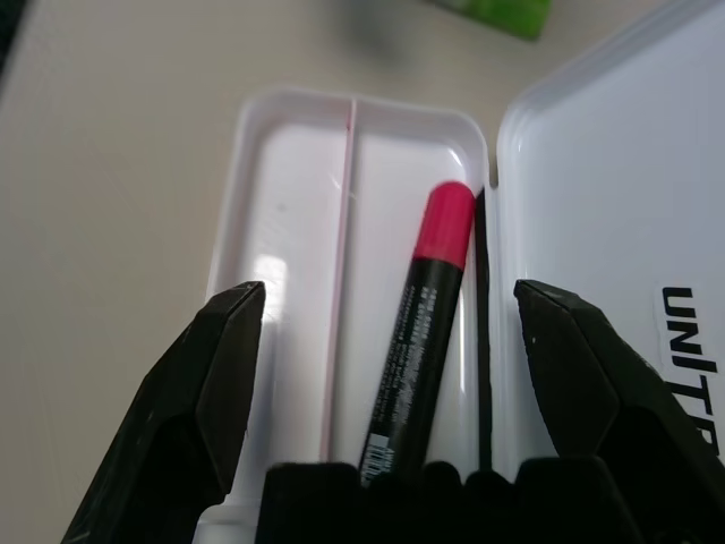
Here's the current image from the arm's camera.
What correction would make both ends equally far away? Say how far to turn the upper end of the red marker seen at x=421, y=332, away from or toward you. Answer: Turn it toward me by 17°.
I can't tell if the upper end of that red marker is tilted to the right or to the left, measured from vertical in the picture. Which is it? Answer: Right.
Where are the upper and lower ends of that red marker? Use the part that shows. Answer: x=455, y=181 and x=385, y=491
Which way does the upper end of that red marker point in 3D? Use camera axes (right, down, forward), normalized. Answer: x=0.26, y=-0.90, z=0.36
